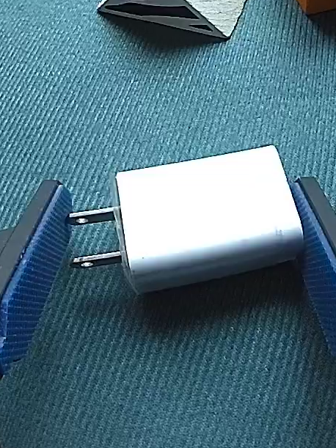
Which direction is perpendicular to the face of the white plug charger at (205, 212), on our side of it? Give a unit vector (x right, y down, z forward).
x=-0.04, y=-0.35, z=-0.93
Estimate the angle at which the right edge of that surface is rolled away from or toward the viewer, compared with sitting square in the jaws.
toward the viewer by 1°
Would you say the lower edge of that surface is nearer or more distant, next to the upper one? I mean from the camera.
nearer
